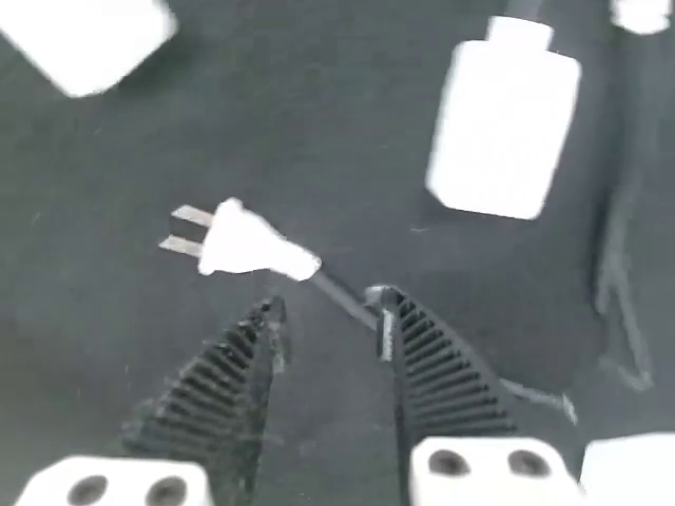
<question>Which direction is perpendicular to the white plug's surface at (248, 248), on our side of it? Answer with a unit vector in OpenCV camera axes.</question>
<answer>x=0.06, y=0.45, z=-0.89</answer>
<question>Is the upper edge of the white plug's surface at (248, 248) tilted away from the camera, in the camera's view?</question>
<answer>No</answer>
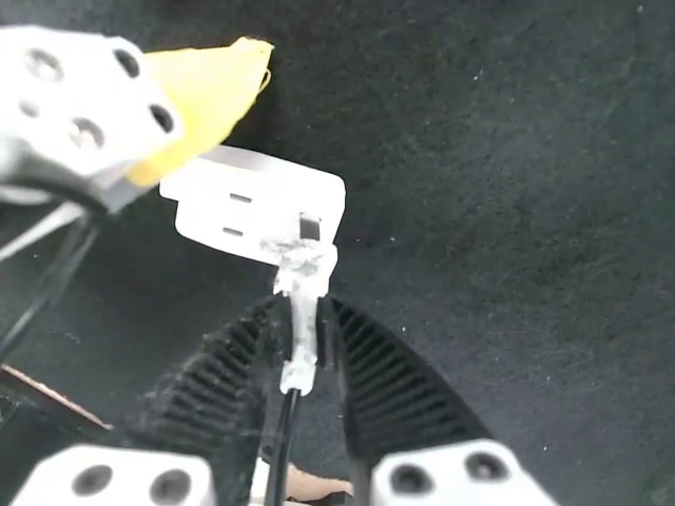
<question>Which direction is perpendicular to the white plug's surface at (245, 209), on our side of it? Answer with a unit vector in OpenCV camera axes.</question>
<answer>x=-0.17, y=0.48, z=-0.86</answer>
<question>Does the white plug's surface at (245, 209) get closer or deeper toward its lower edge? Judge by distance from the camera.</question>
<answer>Deeper</answer>
